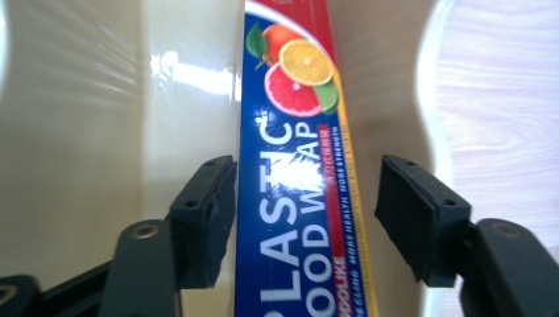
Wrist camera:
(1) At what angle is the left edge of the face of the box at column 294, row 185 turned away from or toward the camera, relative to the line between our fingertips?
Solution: Toward the camera by 9°
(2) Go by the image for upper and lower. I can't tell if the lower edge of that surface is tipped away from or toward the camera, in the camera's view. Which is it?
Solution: Toward the camera
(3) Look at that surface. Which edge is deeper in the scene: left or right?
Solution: The right edge
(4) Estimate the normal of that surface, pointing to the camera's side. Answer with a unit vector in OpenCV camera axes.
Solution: x=0.16, y=-0.44, z=-0.88
